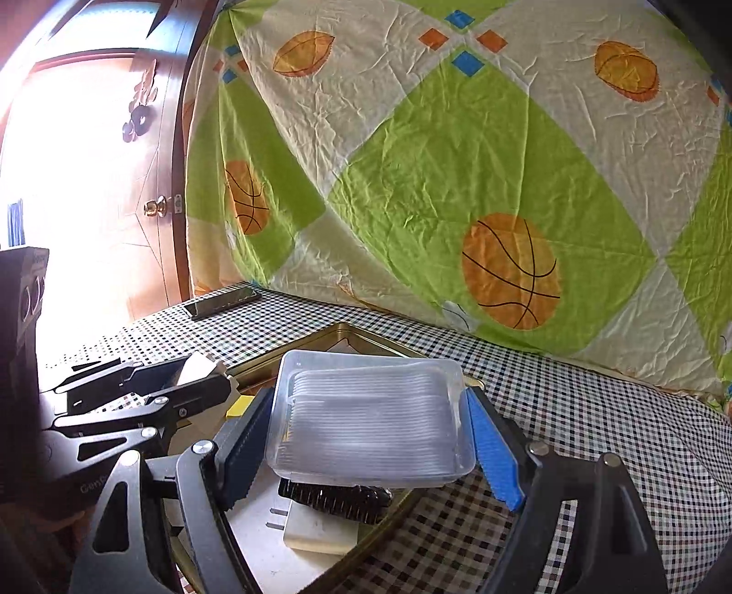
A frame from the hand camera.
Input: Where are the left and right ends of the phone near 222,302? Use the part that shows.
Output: 185,313 and 259,290
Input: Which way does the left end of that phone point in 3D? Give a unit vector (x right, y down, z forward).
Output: [-0.65, 0.25, -0.72]
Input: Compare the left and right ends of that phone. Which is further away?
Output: right
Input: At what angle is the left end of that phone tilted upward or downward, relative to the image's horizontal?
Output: down by 17°
